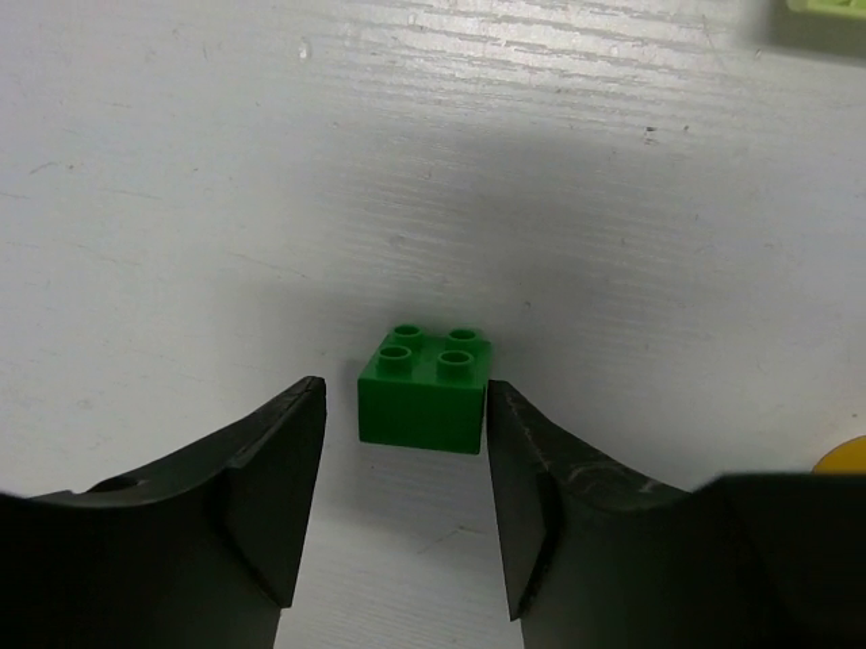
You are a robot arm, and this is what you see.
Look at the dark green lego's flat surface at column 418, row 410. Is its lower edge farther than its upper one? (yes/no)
yes

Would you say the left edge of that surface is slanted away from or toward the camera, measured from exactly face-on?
away

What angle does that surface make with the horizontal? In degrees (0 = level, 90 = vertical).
1°

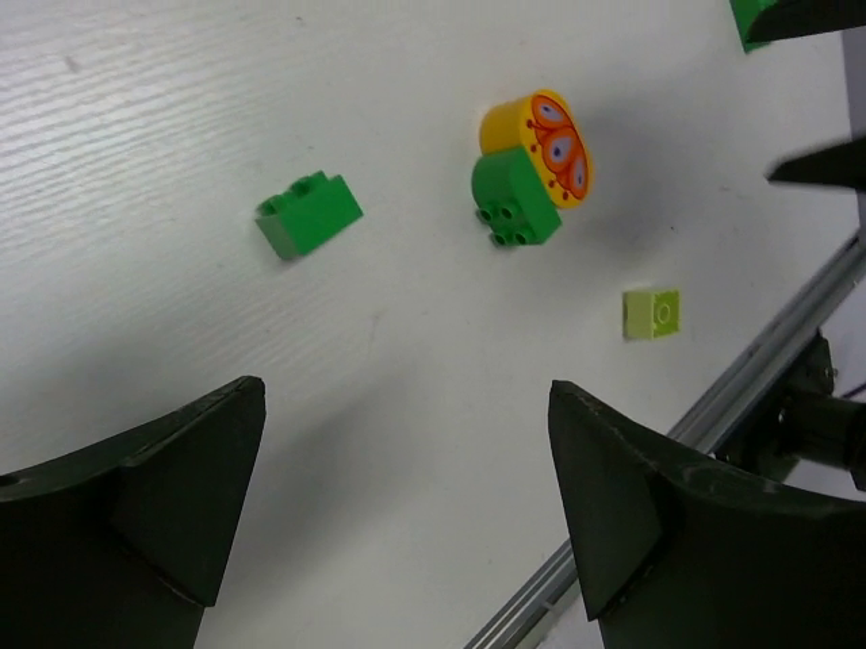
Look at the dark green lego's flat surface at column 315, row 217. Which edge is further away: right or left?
the right edge

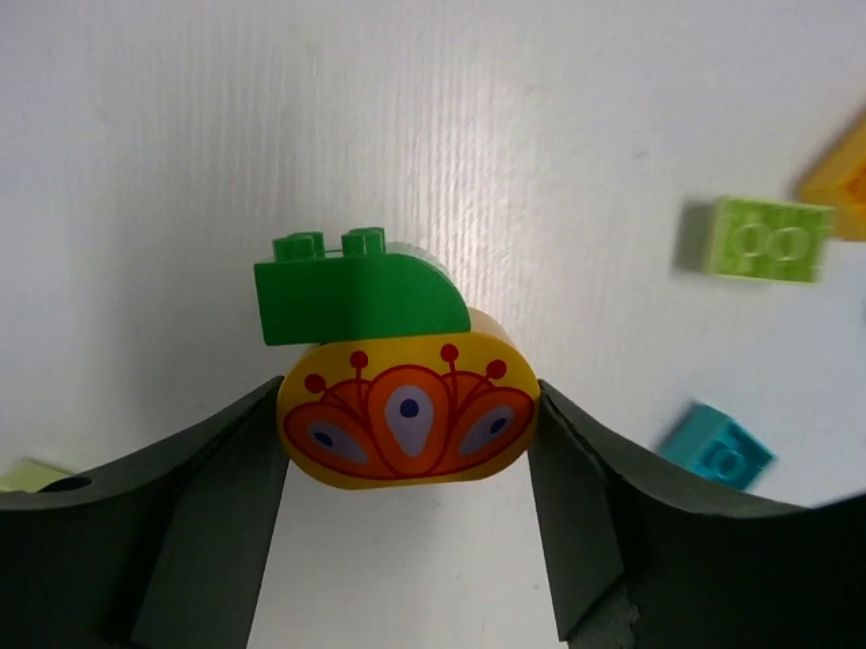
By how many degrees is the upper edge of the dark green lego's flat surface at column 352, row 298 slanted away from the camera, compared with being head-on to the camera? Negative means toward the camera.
-7

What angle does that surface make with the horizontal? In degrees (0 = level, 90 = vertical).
6°

